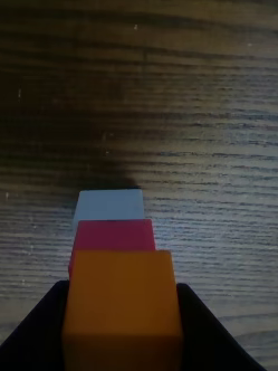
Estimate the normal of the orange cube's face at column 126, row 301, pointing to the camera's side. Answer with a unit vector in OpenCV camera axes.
(0.03, -0.75, -0.67)

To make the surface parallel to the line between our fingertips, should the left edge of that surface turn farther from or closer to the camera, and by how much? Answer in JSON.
{"turn": "farther", "degrees": 1}

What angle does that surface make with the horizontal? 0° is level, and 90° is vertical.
70 degrees

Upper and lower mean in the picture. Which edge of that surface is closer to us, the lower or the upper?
the lower edge

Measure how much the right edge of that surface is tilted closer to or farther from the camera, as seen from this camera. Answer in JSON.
{"direction": "farther", "degrees": 1}

